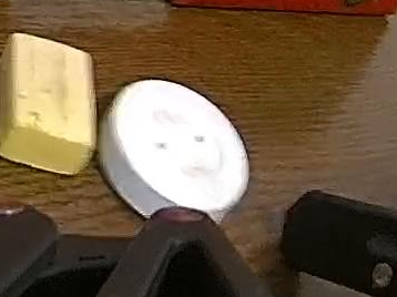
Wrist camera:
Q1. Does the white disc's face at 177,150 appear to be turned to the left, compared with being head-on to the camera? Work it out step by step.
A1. Normal (right, down, forward): x=0.51, y=-0.63, z=-0.58
Result: No.

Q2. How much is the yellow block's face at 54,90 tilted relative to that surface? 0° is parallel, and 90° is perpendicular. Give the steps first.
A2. Normal (right, down, forward): x=0.51, y=-0.62, z=-0.60
Other normal: x=0.51, y=-0.63, z=-0.58
Result: 1°.

